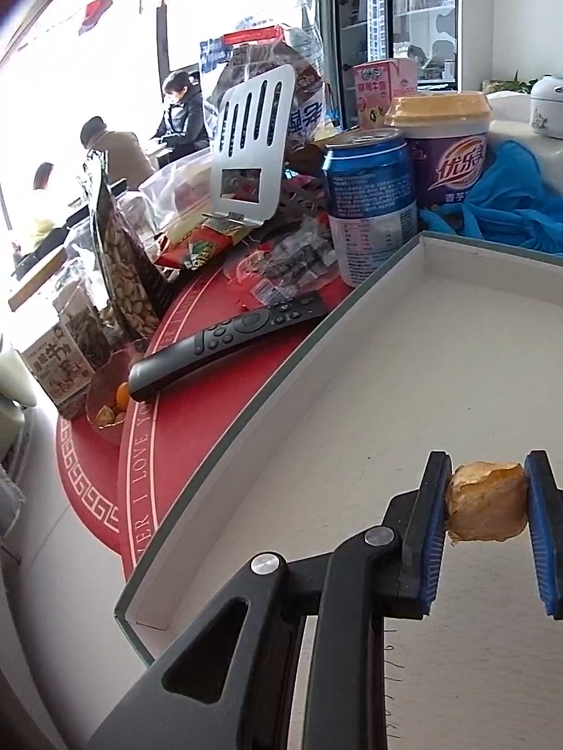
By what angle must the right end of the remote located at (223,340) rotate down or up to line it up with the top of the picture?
turn it 24 deg down
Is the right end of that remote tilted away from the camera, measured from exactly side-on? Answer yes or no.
no
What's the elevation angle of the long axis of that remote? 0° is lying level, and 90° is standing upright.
0 deg
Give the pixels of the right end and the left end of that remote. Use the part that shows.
(325,298) and (127,388)
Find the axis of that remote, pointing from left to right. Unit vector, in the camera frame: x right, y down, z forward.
(0.92, -0.38, -0.08)
